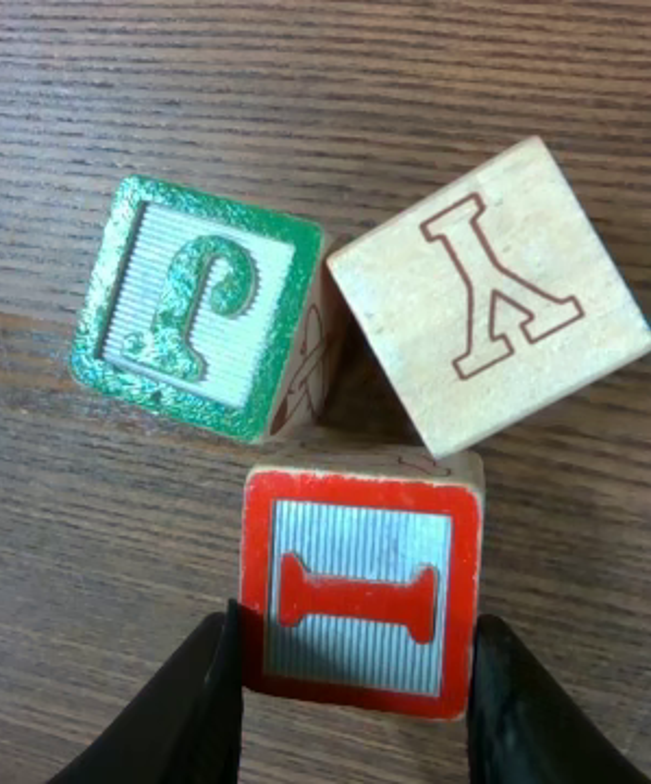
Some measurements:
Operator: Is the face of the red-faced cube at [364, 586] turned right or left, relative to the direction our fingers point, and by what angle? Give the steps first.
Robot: Normal (right, down, forward): (-0.21, 0.04, -0.98)
Fingers: (0.05, -0.42, 0.91)
Result: Left by 10 deg.
